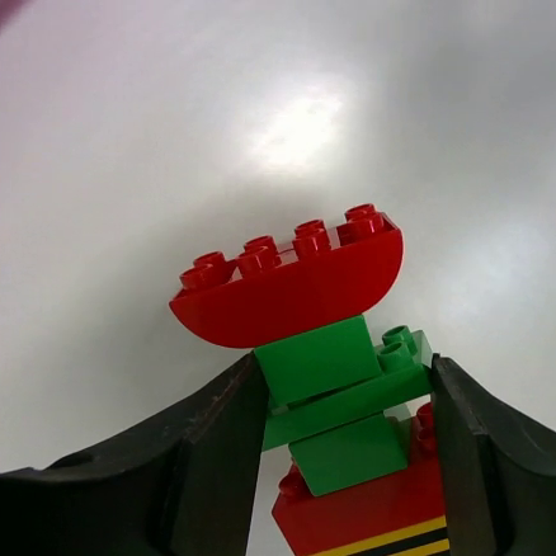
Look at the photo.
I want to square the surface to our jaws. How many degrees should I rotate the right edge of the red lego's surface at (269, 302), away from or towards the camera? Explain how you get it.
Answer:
Normal (right, down, forward): (-0.10, 0.32, -0.94)
Line between the fingertips: (0.98, -0.01, -0.18)
Result: Turn it 4 degrees towards the camera.
